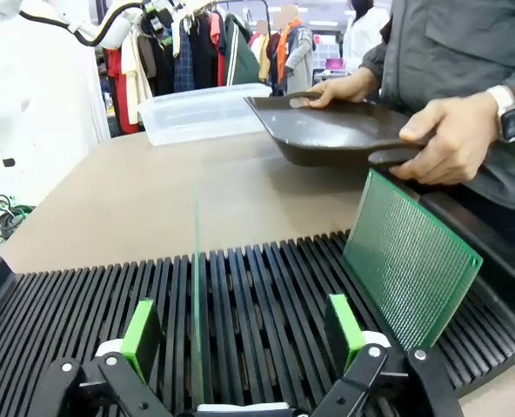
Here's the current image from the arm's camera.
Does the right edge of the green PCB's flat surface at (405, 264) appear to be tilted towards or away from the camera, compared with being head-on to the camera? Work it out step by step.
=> Normal (right, down, forward): x=-0.97, y=-0.07, z=-0.23
Result: towards
